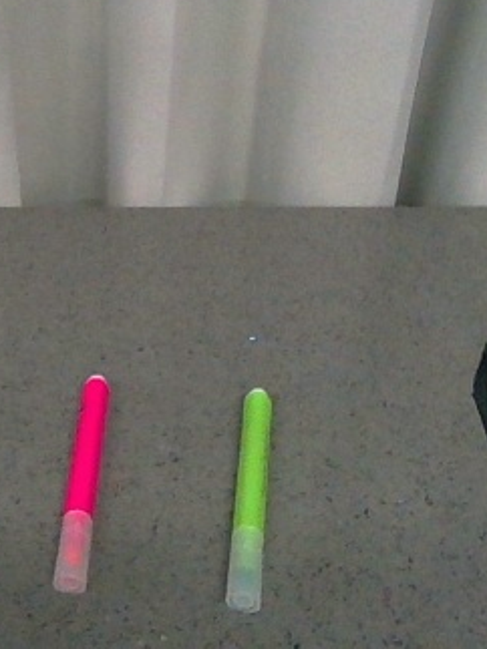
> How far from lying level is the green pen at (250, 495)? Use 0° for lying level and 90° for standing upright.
0°
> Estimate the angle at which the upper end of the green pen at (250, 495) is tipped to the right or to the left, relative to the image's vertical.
4° right
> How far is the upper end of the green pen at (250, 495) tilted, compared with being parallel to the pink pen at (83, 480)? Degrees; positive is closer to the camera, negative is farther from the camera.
-2
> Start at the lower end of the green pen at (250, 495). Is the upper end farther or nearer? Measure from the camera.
farther
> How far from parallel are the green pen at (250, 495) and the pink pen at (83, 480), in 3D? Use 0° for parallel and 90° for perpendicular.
7°
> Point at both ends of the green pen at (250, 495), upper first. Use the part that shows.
(258, 388) and (242, 611)
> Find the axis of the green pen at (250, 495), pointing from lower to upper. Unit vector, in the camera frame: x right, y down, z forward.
[0.08, -0.64, 0.76]
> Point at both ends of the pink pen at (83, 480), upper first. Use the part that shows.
(98, 376) and (67, 592)
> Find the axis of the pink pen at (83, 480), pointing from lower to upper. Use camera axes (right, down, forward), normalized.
[-0.04, -0.67, 0.75]
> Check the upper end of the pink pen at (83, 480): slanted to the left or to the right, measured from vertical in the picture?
right
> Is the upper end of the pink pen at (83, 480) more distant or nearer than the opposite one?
more distant
